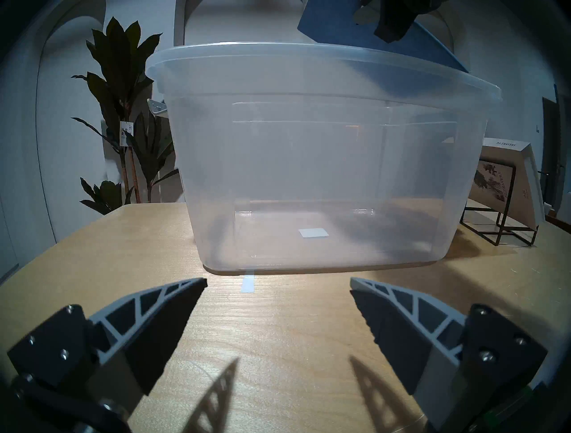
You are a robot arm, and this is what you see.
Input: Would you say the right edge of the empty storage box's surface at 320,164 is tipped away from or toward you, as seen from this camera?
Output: away
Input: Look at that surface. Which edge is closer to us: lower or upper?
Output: upper
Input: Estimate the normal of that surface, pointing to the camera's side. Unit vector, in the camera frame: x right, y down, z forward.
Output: x=0.10, y=0.42, z=-0.90
